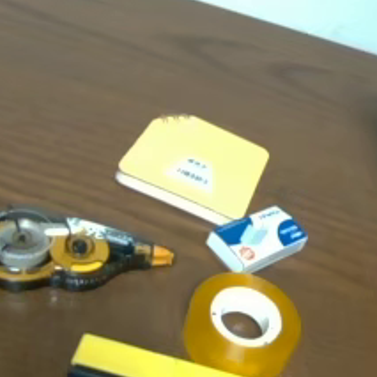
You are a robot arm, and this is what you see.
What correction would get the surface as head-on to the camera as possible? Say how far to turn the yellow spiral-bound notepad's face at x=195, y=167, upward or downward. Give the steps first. Normal (right, down, forward): [0.24, -0.72, -0.65]
Result: Turn it downward by 50°.
